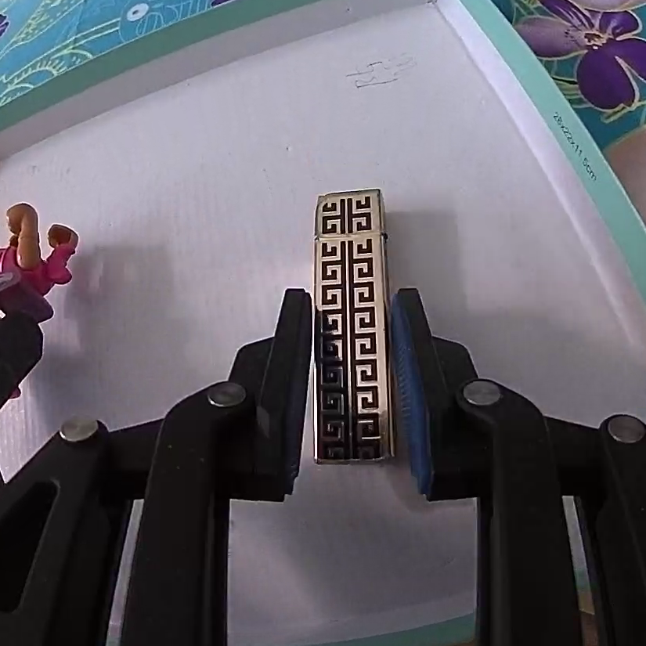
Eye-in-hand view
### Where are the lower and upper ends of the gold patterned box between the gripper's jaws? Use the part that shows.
(351, 461) and (348, 190)

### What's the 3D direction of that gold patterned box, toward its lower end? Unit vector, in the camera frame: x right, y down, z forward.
x=-0.01, y=0.97, z=-0.25

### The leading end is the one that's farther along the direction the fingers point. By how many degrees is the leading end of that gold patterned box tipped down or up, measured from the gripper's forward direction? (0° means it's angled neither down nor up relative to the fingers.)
up by 44 degrees

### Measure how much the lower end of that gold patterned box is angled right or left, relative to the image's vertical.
right by 1 degree

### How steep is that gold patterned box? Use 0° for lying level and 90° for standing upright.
0 degrees

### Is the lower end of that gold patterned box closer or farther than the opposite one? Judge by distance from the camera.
closer

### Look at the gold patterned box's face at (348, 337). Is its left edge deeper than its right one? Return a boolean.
true

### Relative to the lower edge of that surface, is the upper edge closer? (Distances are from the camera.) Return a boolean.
false

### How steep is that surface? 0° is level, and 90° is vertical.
1 degree

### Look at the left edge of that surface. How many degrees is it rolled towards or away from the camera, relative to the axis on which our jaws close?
away from the camera by 11 degrees

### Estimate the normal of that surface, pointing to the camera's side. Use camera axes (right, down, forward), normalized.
x=-0.24, y=-0.25, z=-0.94

